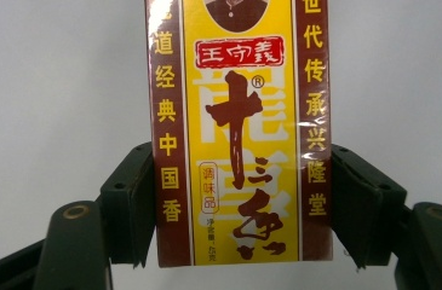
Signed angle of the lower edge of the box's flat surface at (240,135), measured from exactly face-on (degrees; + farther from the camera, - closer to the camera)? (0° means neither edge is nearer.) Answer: 1
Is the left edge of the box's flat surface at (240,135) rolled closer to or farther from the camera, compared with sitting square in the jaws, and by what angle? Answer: 0 deg.
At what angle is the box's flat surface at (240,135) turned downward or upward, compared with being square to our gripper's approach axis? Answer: Upward by 16 deg.
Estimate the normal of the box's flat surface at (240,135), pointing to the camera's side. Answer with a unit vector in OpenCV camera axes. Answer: (0.03, 0.05, -1.00)
